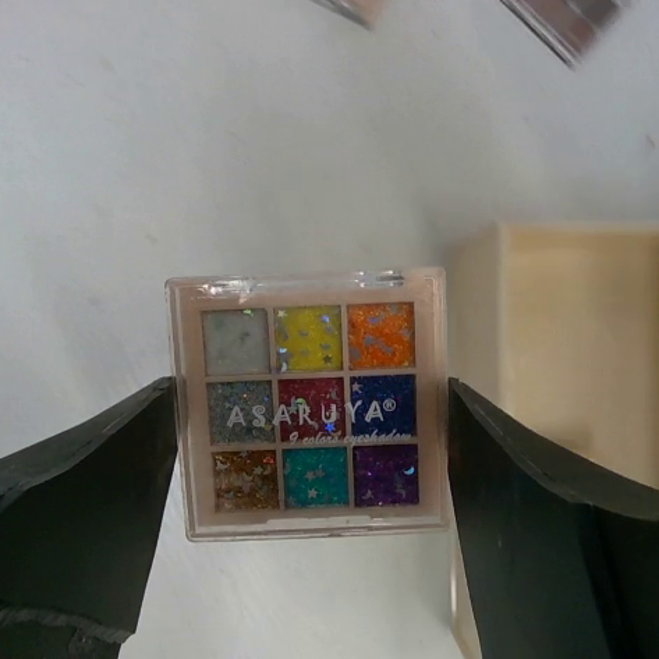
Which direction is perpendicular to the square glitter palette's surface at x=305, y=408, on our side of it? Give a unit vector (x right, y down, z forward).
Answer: (0.02, 0.01, -1.00)
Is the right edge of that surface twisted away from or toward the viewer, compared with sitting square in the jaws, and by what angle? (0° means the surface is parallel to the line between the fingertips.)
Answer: Away from the viewer by 2°.
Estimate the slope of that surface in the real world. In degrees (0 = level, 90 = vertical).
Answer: 4°.
